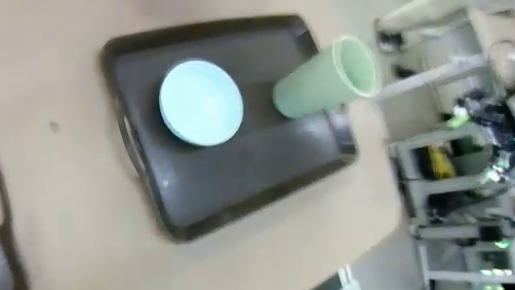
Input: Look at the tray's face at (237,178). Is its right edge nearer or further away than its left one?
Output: Further away
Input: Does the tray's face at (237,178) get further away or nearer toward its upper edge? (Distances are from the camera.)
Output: Further away
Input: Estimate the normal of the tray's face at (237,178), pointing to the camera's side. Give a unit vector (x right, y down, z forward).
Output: (0.55, -0.24, -0.80)
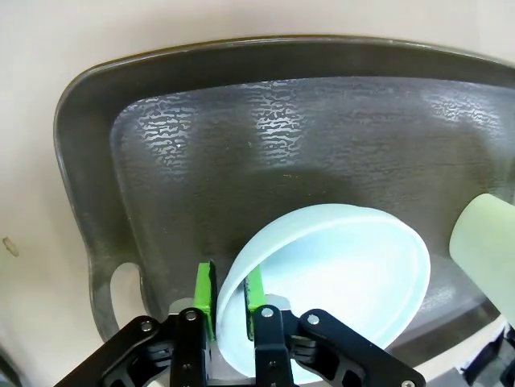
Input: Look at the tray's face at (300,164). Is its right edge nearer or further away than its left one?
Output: Further away
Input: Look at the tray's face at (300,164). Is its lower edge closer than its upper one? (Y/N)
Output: N
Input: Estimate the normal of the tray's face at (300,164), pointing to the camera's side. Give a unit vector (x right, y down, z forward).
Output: (0.18, 0.36, -0.91)
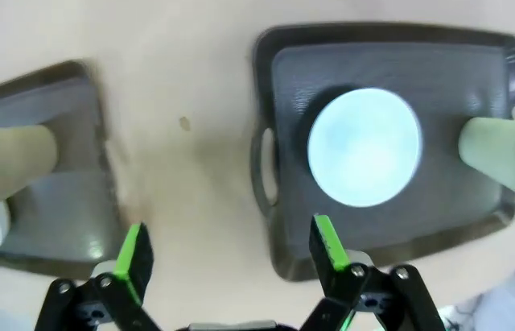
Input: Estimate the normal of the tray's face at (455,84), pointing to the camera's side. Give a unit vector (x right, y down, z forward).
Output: (0.02, 0.24, -0.97)
